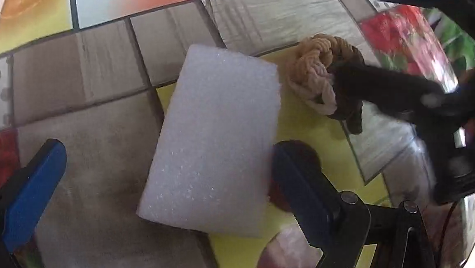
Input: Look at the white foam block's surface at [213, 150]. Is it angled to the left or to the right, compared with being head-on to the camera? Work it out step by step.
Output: Normal (right, down, forward): x=0.26, y=-0.26, z=-0.93
Result: to the right
